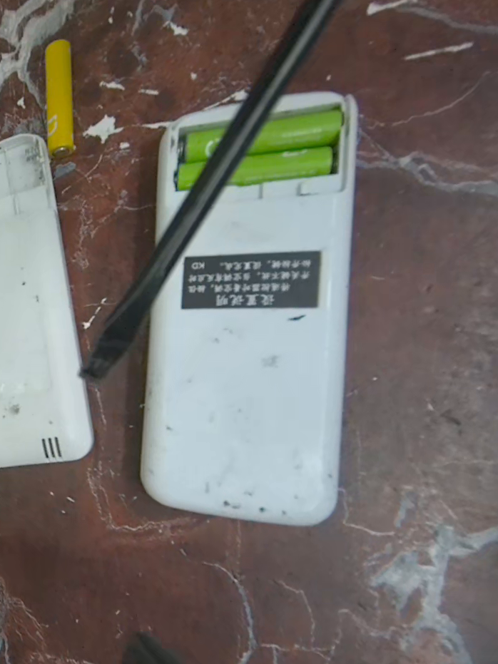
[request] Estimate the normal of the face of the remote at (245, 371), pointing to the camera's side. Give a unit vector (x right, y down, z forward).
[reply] [0.17, -0.14, -0.98]
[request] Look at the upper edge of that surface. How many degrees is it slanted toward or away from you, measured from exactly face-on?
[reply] Away by 4 deg
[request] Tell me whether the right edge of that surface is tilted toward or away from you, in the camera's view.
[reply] Away
